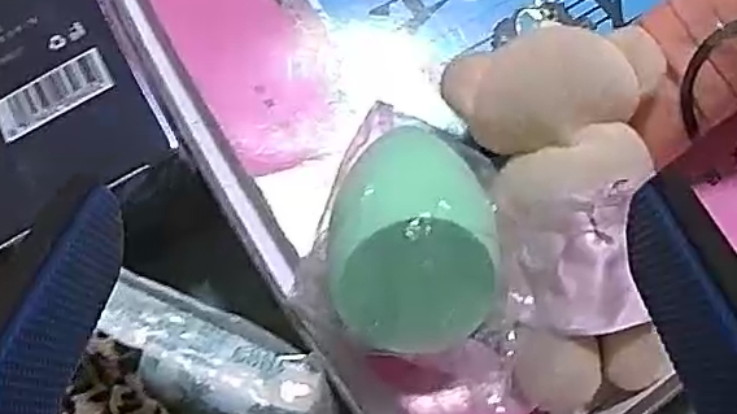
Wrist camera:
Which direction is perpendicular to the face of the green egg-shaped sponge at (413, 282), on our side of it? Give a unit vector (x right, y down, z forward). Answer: x=0.06, y=0.45, z=-0.89
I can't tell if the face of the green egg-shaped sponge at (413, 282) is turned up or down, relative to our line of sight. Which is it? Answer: down
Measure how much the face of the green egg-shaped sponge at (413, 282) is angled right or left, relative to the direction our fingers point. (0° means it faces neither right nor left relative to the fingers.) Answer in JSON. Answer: {"direction": "right", "degrees": 3}
